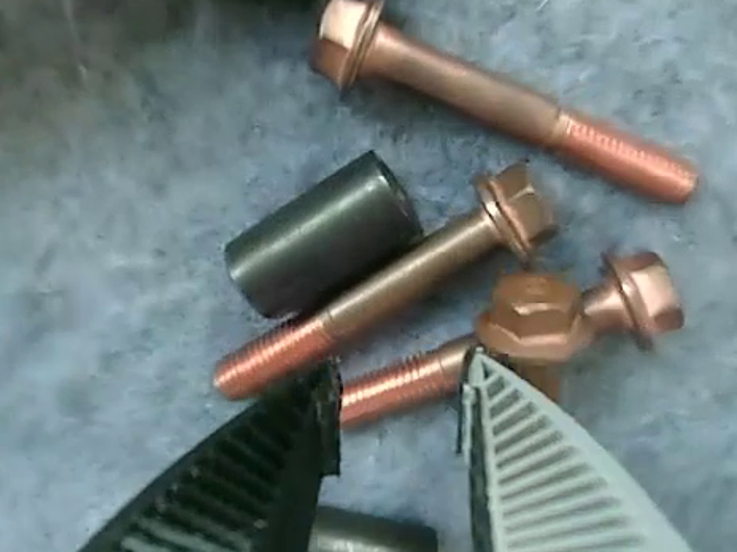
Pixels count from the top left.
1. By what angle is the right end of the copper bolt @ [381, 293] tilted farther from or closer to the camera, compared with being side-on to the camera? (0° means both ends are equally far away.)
closer by 14°
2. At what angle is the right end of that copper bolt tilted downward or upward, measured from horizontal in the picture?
up by 31°
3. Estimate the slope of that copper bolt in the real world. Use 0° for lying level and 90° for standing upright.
6°
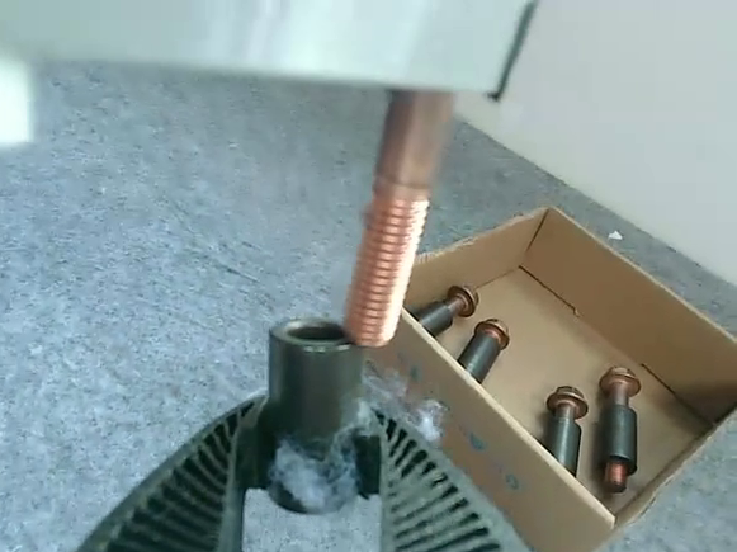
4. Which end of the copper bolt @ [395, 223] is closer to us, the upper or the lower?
upper
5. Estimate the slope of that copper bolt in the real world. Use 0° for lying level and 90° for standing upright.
69°
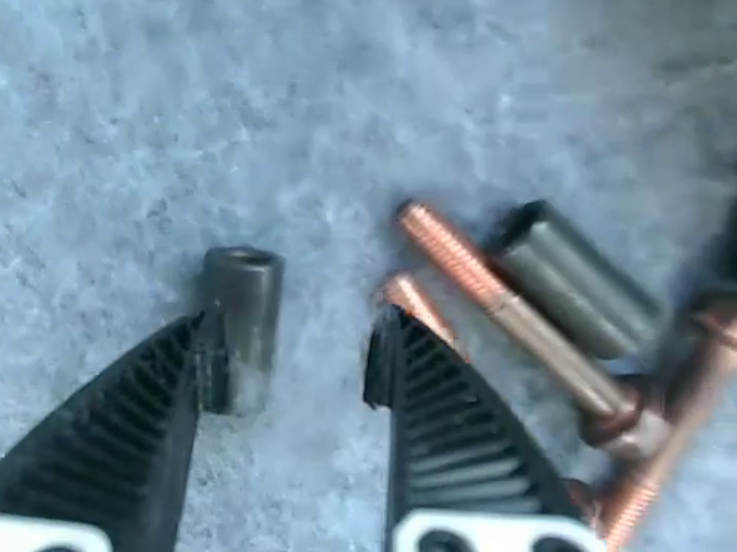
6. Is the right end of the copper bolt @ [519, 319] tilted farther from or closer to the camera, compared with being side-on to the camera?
farther
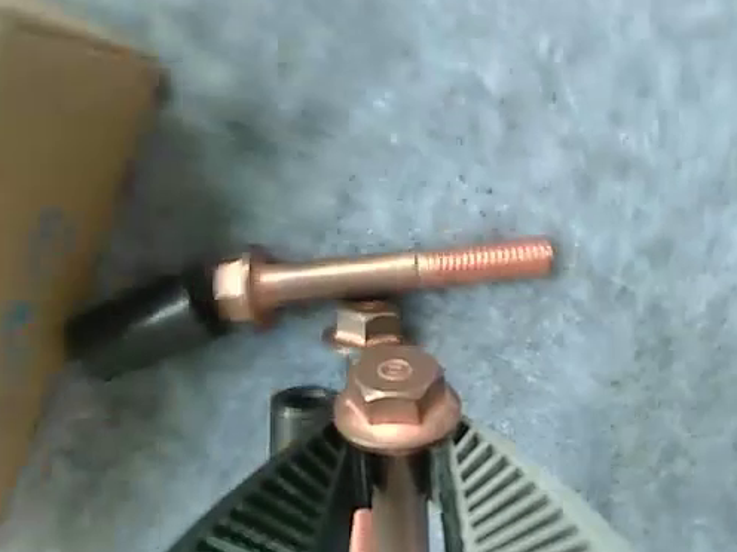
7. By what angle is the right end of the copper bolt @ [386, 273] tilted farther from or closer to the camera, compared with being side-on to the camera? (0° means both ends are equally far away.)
closer by 10°
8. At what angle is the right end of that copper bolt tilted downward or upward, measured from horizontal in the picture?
up by 6°
